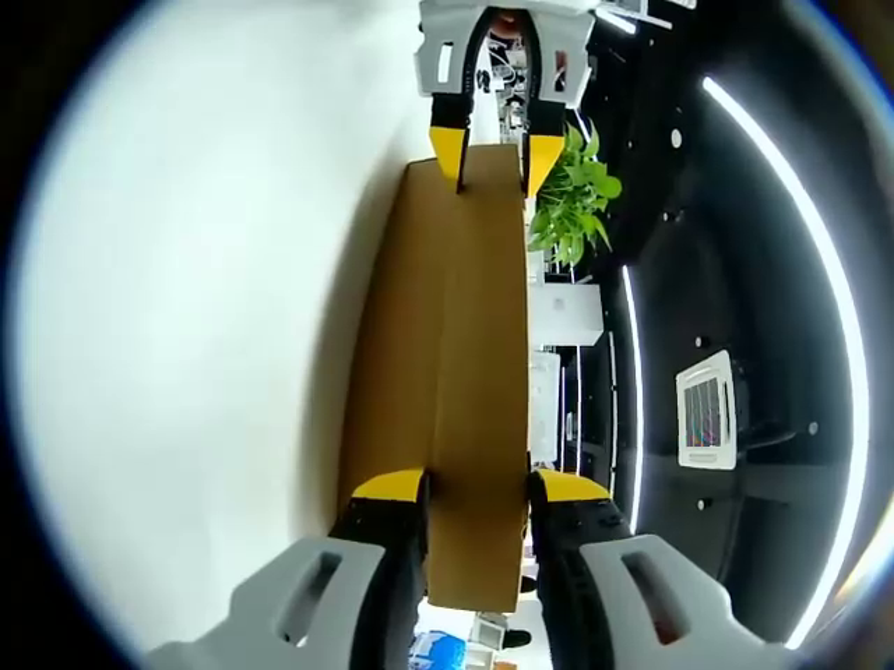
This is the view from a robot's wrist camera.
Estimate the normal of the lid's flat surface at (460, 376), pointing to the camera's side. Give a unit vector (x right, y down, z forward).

[-0.29, -0.39, -0.87]

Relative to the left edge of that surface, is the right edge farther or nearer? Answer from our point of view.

Nearer.

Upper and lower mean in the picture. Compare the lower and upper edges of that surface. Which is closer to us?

The lower edge.

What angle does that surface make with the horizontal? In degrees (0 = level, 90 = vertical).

87 degrees.

